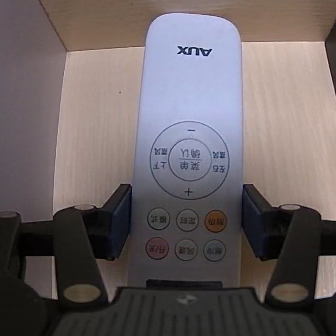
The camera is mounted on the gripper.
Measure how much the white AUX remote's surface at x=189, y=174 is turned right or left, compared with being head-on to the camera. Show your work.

Normal (right, down, forward): [-0.06, -0.15, -0.99]
Result: 0°

